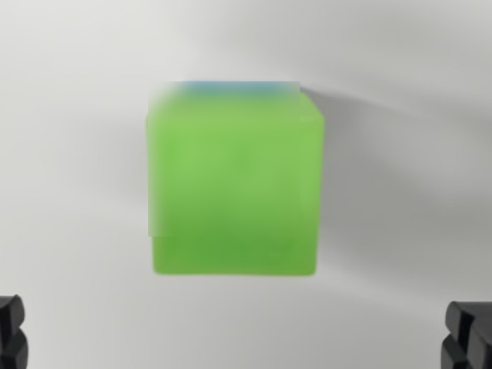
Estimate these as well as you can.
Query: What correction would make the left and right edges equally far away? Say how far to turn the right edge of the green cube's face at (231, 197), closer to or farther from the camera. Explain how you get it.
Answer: Normal (right, down, forward): x=0.02, y=0.31, z=-0.95
Result: 0°
